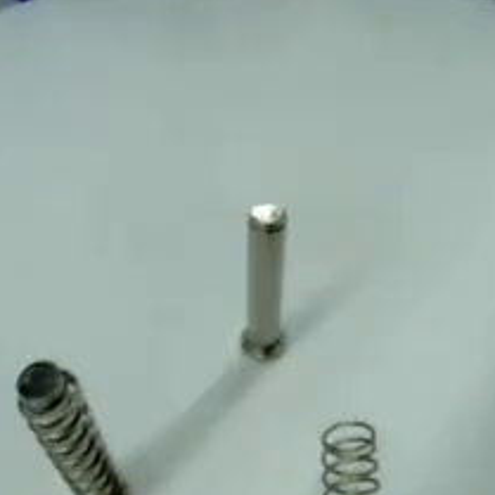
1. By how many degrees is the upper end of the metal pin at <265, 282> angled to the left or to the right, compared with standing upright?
0 degrees
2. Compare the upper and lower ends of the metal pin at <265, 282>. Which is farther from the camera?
lower
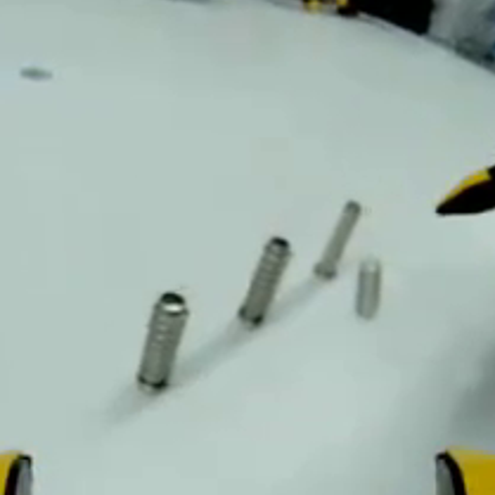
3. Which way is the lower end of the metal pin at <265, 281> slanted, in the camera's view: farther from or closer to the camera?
farther
